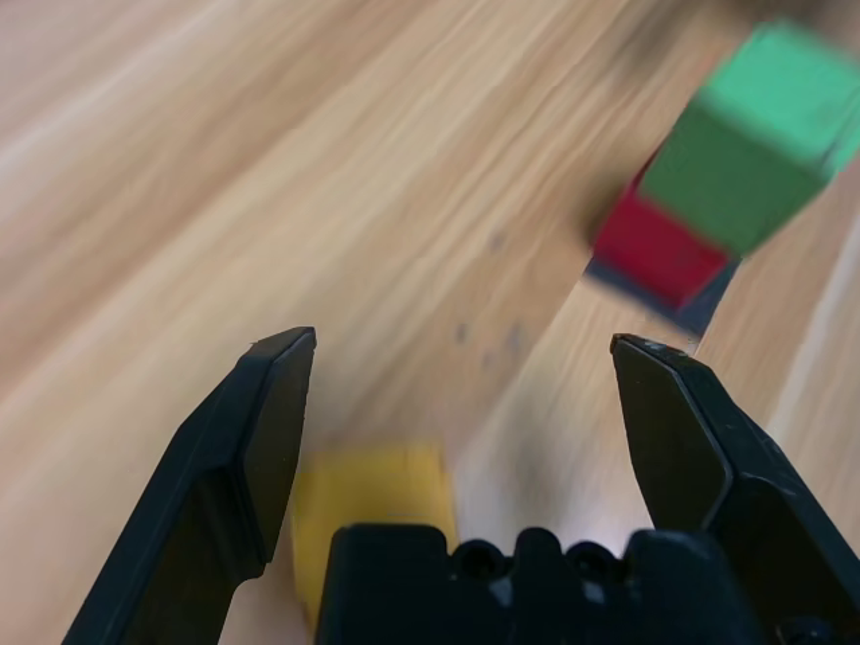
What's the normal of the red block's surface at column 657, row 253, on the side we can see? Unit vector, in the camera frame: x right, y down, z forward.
x=-0.61, y=0.69, z=-0.39
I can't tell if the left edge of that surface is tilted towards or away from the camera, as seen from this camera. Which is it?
Away.
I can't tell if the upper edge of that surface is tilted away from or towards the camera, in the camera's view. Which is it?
Towards.
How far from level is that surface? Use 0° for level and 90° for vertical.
88 deg.
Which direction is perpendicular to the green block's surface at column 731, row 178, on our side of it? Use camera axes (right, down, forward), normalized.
x=-0.63, y=0.67, z=-0.40
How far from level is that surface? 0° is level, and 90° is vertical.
87 deg.
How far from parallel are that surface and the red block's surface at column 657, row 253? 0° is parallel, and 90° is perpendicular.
2 deg.
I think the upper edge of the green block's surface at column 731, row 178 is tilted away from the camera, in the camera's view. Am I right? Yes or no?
No.
